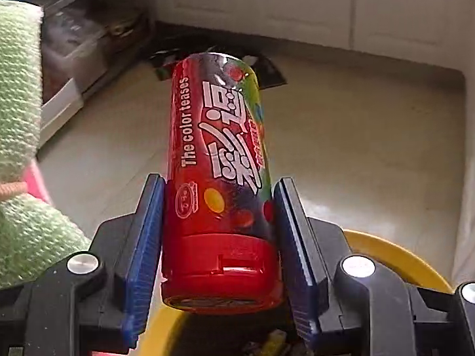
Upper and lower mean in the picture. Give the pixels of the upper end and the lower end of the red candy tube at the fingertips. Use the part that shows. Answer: (218, 51) and (218, 313)
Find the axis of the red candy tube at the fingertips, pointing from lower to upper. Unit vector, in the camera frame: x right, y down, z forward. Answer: x=-0.03, y=-0.86, z=0.50
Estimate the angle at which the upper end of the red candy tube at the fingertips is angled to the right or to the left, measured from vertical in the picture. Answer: 0 deg
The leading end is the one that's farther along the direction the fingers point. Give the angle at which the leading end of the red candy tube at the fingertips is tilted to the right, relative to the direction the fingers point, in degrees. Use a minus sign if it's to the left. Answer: 0
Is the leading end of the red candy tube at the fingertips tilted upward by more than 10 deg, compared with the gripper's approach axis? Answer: yes
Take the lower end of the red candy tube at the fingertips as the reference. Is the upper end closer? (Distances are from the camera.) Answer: no
